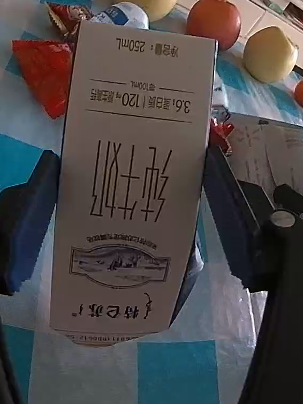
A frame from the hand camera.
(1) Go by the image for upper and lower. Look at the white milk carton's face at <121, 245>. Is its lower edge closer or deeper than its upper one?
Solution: deeper
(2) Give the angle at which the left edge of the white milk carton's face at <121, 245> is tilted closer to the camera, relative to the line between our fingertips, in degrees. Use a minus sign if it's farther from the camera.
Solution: 4
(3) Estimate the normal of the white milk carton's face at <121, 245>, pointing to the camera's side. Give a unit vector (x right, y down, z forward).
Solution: x=0.14, y=0.31, z=-0.94
